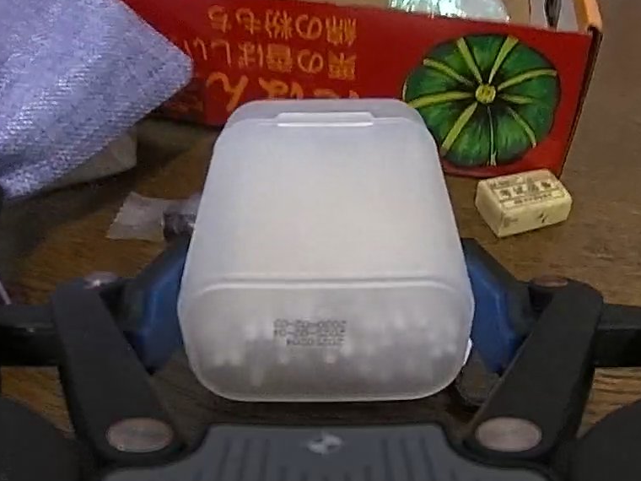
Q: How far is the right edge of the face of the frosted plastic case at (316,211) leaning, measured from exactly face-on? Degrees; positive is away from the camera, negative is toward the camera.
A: -3
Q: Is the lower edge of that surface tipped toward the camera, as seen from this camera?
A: yes
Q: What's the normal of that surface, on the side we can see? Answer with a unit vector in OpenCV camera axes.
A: x=-0.02, y=-0.77, z=-0.63
